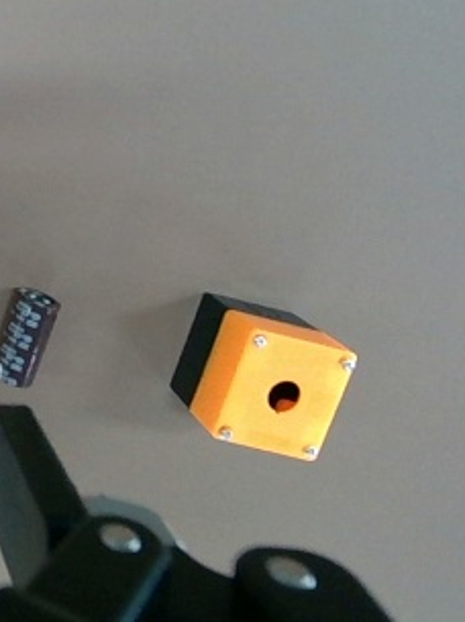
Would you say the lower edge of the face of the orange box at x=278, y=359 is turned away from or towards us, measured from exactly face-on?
away
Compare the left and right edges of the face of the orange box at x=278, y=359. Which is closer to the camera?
left
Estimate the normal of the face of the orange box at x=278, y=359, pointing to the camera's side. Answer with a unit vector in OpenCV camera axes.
(0.43, 0.35, -0.83)
